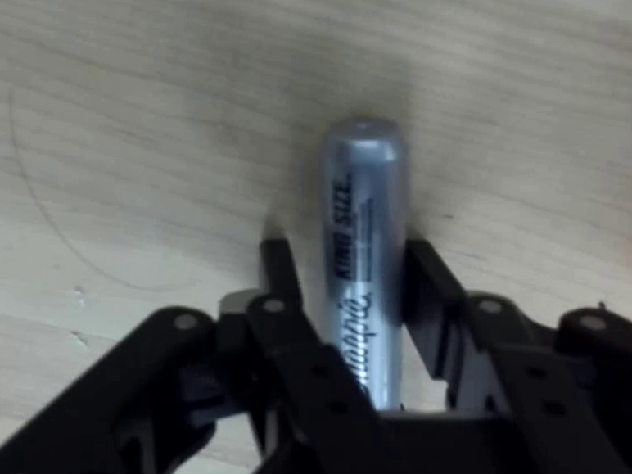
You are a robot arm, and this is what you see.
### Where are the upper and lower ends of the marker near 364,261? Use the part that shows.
358,117 and 370,409

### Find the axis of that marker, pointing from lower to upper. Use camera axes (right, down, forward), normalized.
x=-0.07, y=-0.90, z=-0.44

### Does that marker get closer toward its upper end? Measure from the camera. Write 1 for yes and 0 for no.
1

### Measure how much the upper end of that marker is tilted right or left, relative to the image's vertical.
left by 2°

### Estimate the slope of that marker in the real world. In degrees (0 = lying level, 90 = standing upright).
4°

